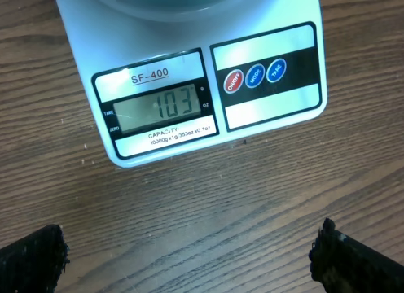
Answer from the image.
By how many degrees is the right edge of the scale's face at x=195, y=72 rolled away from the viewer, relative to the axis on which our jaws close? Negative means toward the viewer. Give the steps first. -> Normal (right, down, forward): [0.15, 0.27, -0.95]
Line between the fingertips: [1.00, 0.01, 0.03]
Result: 7
